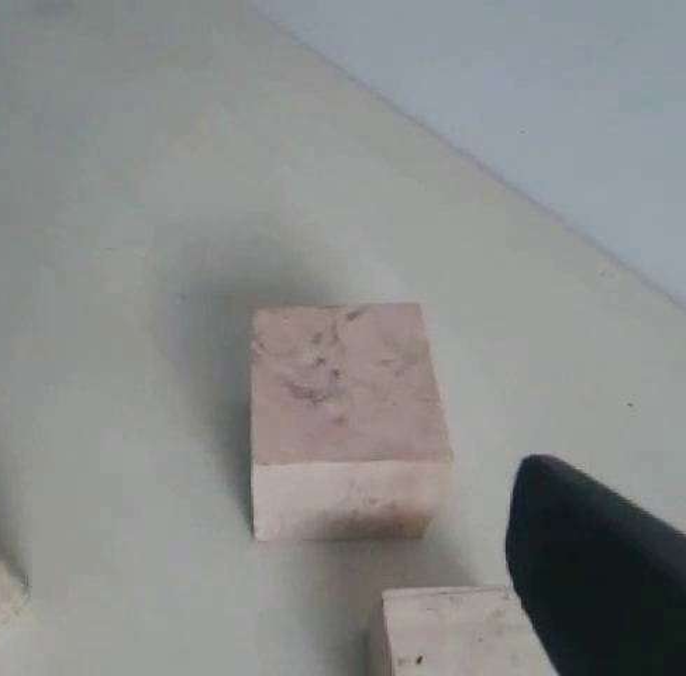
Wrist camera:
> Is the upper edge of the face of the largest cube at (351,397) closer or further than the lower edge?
further
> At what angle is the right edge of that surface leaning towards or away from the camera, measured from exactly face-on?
away by 5°
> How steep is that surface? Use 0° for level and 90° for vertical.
1°
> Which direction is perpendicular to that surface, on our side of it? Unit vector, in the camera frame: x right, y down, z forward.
[0.07, -0.56, -0.82]
